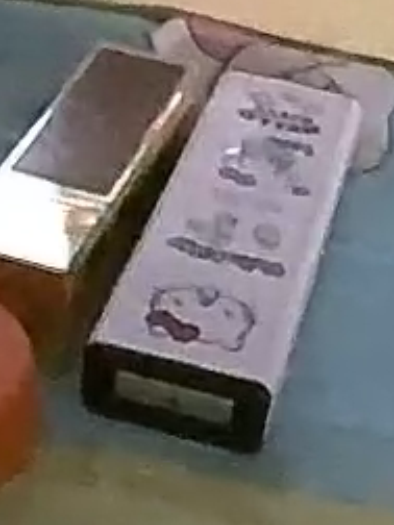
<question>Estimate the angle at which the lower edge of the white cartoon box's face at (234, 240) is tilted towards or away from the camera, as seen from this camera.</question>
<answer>53 deg towards the camera</answer>
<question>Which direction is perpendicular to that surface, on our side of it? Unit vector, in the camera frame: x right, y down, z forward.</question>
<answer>x=0.11, y=-0.78, z=-0.62</answer>
